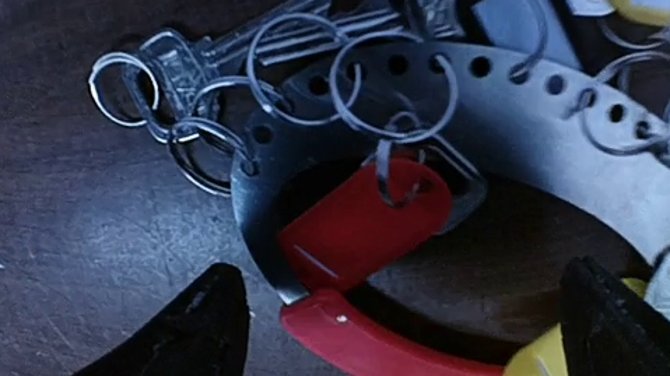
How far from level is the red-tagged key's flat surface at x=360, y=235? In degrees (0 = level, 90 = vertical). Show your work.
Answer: Normal (right, down, forward): [-0.17, 0.42, -0.89]
Up: [-0.13, 0.41, -0.90]
Result: 2 degrees
